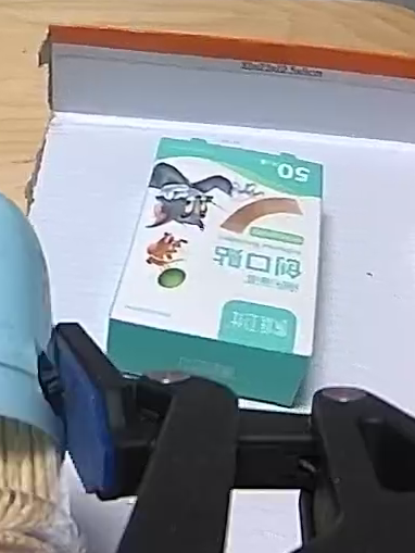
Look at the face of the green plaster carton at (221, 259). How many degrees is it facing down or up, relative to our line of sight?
43 degrees up
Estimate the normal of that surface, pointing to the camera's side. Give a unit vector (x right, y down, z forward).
[0.13, -0.66, -0.74]
